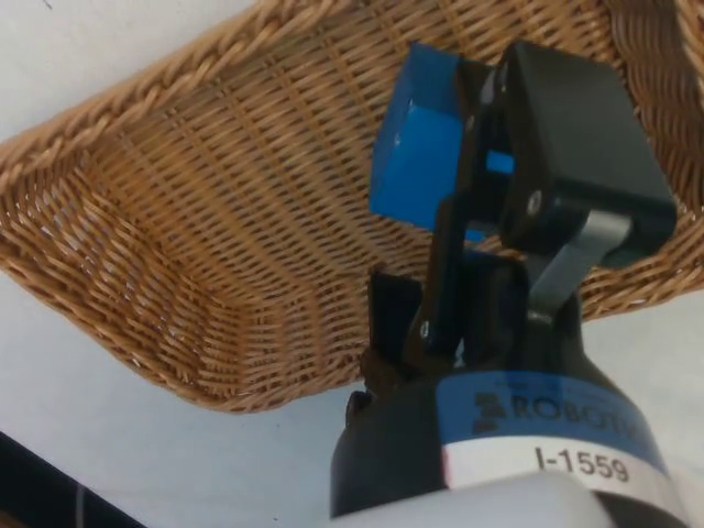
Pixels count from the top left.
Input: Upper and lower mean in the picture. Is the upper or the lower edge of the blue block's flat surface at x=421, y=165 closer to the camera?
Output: The upper edge
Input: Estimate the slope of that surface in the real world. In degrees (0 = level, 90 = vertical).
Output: 12°
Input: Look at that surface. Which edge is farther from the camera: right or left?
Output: The left edge
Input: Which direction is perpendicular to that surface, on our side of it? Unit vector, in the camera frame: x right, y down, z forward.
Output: x=-0.24, y=0.64, z=-0.73
